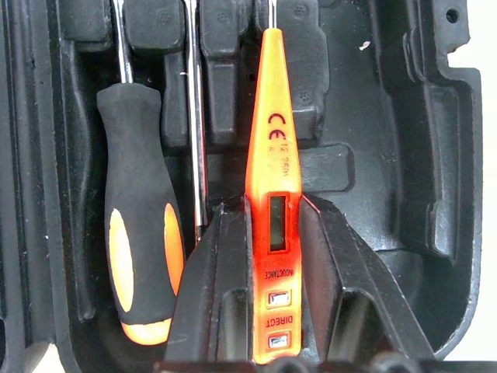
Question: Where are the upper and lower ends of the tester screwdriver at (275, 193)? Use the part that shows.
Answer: (271, 27) and (278, 363)

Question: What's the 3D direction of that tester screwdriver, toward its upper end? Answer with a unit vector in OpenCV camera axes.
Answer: (-0.02, -1.00, -0.02)

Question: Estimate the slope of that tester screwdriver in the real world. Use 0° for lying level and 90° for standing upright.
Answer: 4°.

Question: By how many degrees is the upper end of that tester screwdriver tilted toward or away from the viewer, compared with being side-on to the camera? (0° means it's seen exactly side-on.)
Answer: 4° toward.

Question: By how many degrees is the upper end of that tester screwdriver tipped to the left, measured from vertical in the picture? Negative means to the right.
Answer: 1

